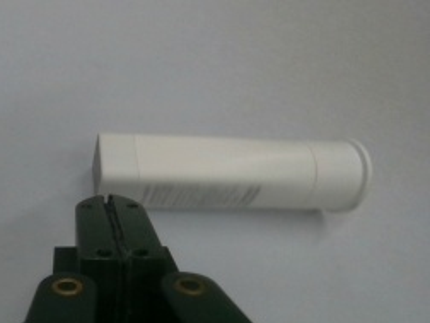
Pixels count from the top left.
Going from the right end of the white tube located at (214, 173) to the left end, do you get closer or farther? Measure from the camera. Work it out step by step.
Ends: left (92, 168); right (369, 179)
Axis, right to left (right, down, forward): (-0.91, -0.06, -0.41)
Result: closer

